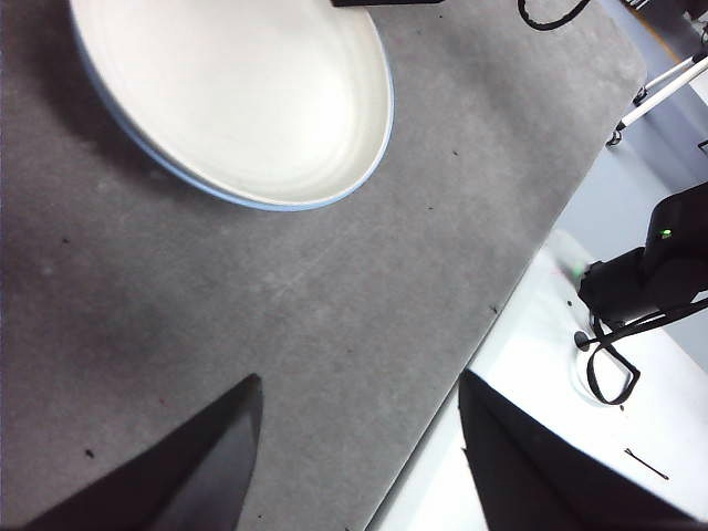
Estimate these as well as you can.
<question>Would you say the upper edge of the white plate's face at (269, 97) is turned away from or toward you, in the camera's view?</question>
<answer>away</answer>
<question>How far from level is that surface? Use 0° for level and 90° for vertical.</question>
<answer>12°</answer>
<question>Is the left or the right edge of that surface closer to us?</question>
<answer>left</answer>
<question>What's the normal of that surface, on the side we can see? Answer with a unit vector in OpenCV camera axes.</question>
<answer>(0.51, -0.16, -0.85)</answer>
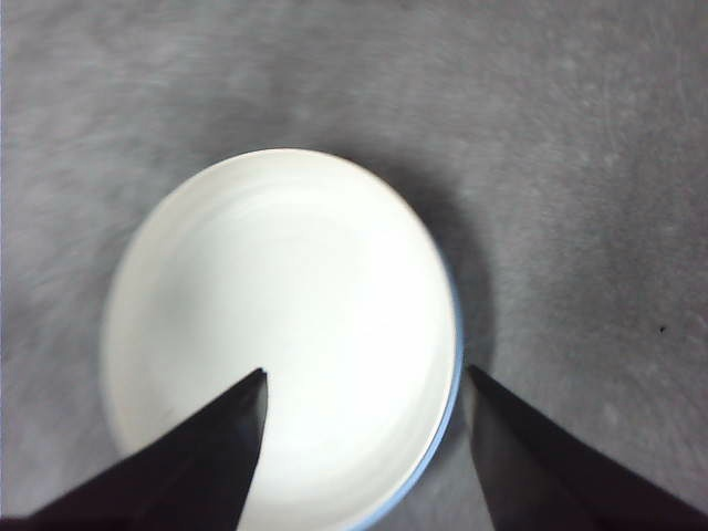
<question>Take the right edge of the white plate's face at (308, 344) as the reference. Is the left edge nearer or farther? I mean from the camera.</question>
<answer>farther</answer>
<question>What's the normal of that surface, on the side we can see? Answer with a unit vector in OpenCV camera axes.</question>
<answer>(-0.42, -0.24, -0.87)</answer>
